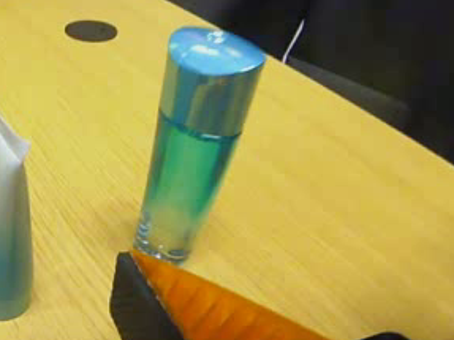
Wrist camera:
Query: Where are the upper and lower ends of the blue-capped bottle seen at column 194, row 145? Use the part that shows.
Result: column 224, row 31 and column 154, row 257
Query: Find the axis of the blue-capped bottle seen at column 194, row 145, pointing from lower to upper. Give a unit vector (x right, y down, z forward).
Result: [0.24, -0.70, -0.68]
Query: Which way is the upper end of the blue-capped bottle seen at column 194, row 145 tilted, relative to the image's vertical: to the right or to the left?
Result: right
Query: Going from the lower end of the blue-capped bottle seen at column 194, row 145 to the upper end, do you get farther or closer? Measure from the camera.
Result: closer
